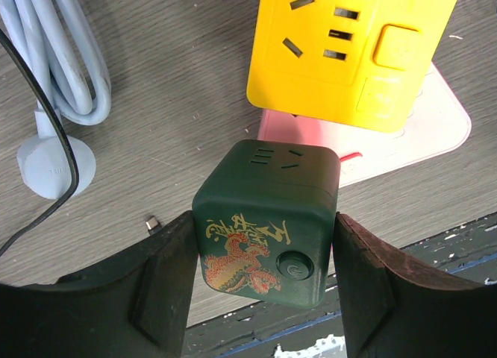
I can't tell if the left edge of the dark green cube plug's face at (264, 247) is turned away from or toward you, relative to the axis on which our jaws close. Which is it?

away from me

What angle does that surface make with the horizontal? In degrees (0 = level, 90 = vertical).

23 degrees

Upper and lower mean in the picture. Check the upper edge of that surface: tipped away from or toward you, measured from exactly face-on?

toward me

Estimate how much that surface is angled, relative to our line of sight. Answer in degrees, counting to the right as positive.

-18

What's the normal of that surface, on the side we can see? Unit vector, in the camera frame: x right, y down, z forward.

x=-0.28, y=0.44, z=-0.85

